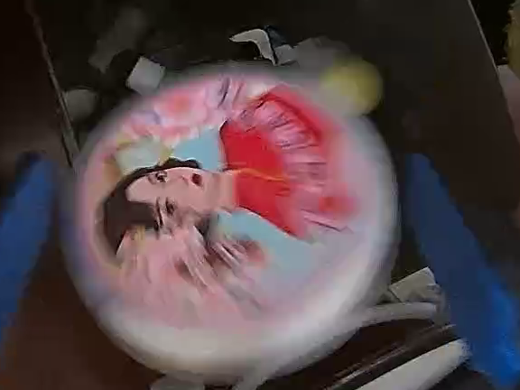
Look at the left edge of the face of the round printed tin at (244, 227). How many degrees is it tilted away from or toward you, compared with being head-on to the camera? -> 3 degrees toward
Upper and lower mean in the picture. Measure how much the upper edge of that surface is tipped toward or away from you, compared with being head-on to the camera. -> 19 degrees away
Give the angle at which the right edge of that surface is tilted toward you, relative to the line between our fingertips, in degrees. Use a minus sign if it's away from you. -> -1
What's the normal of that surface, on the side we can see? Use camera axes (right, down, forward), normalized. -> [0.07, -0.37, -0.93]
